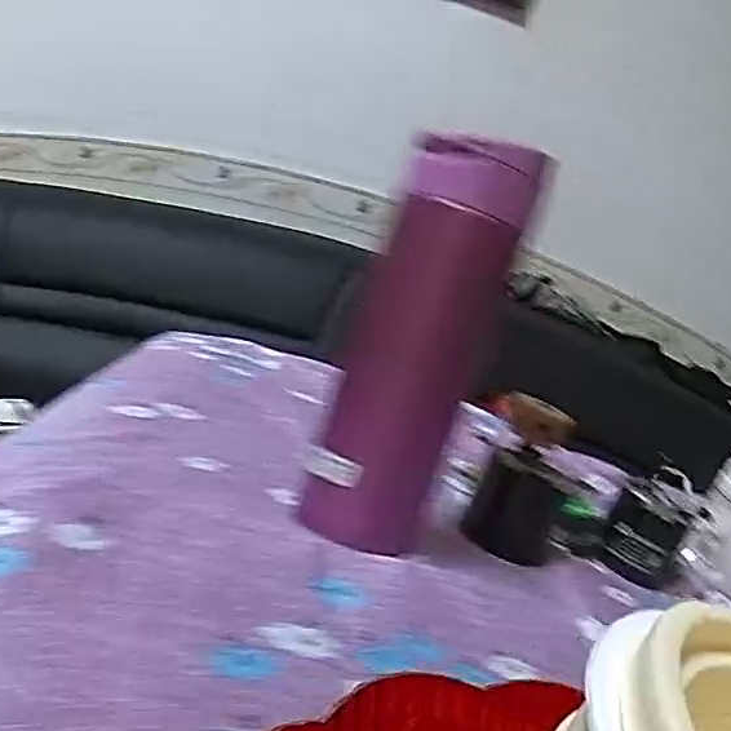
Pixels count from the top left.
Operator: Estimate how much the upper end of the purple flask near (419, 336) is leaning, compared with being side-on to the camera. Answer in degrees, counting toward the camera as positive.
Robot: 0
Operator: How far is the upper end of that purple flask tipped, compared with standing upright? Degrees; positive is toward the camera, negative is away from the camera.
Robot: -6
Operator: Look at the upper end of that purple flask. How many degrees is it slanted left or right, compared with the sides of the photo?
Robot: 21° right.
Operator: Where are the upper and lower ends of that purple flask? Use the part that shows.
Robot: (496, 135) and (341, 543)
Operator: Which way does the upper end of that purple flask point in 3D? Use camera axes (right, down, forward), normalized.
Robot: x=0.33, y=-0.94, z=-0.06
